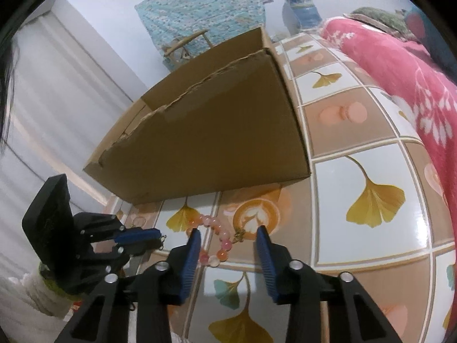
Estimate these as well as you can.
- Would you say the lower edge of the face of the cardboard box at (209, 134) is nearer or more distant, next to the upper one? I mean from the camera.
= more distant
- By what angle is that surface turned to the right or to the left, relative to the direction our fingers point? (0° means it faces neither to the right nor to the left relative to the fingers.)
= left by 11 degrees
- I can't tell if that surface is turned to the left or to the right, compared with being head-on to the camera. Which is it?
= left
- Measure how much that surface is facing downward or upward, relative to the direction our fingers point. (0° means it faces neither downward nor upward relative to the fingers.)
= down by 44 degrees
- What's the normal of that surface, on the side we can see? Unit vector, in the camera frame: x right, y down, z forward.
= x=-0.14, y=0.79, z=-0.59
